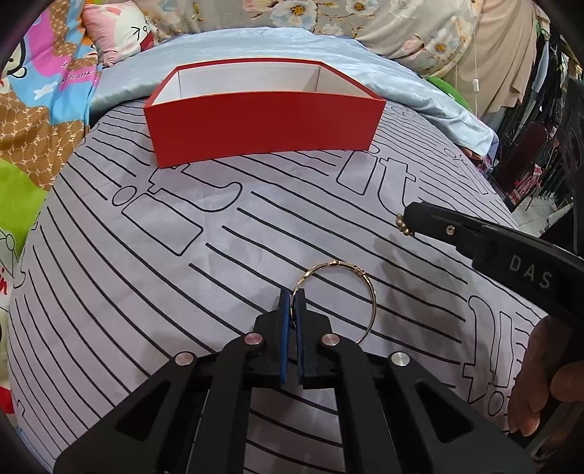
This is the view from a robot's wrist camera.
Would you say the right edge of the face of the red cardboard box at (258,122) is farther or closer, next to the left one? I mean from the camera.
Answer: Farther.
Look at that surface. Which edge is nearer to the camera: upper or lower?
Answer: Upper.
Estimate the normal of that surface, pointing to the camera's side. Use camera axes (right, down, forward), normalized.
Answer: (0.27, 0.82, -0.50)
